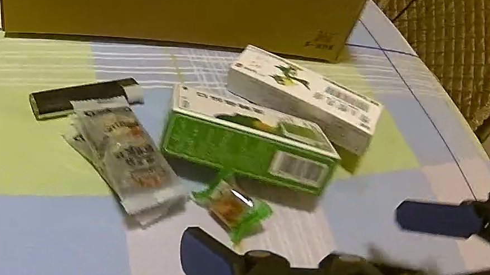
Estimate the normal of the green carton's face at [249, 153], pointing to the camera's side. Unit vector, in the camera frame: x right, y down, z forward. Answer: x=0.17, y=0.31, z=-0.93
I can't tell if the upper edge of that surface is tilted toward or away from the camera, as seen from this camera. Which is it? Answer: toward the camera
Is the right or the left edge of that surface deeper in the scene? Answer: the right edge
